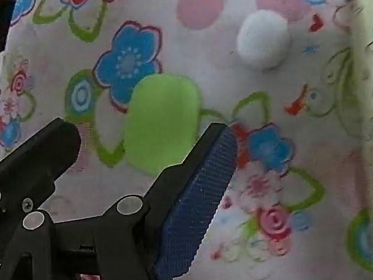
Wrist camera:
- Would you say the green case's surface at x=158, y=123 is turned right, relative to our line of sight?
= no
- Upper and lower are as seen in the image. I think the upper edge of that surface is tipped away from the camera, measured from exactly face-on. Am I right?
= yes
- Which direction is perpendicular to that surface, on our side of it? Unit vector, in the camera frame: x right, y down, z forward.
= (-0.40, -0.19, -0.90)
